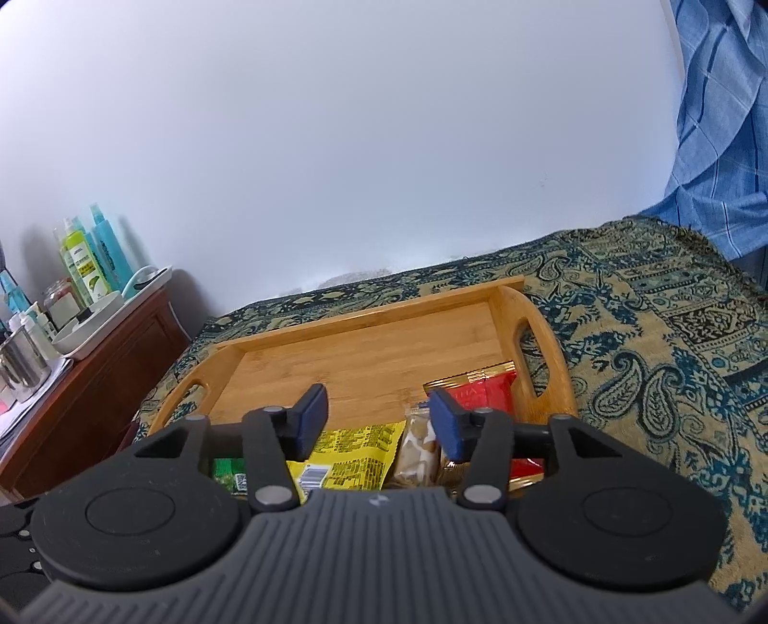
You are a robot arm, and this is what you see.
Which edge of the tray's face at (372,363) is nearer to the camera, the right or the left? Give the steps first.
Normal (right, down, forward): (-0.30, -0.82, -0.49)
Result: The right edge

